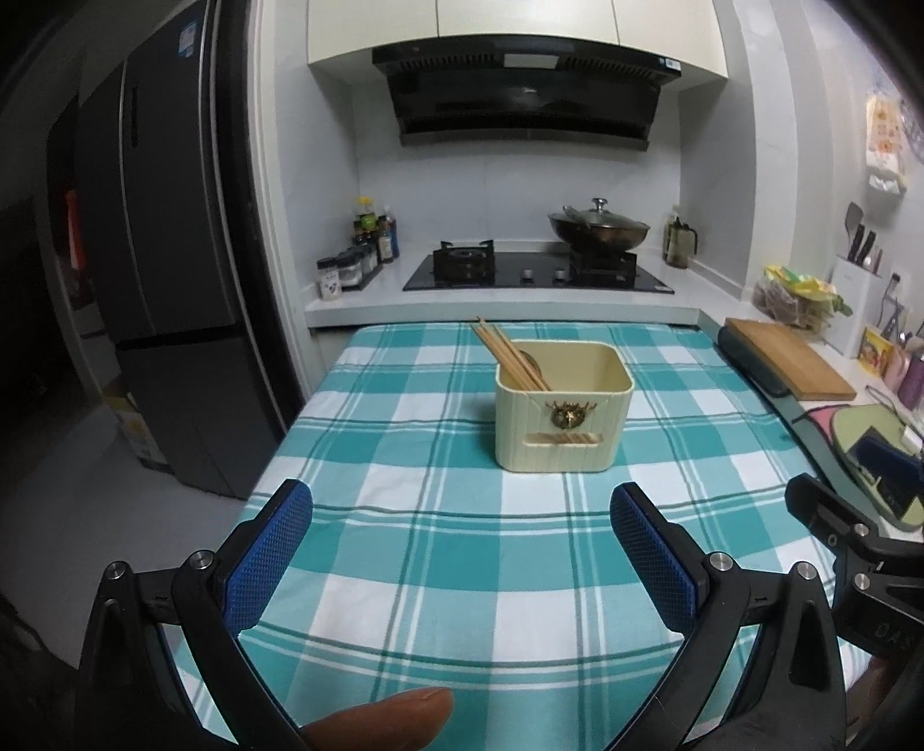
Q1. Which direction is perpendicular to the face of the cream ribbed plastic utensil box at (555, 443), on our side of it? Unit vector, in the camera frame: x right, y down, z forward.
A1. [-0.12, 0.52, -0.84]

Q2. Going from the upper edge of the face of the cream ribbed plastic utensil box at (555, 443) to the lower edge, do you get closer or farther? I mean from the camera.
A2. Farther.

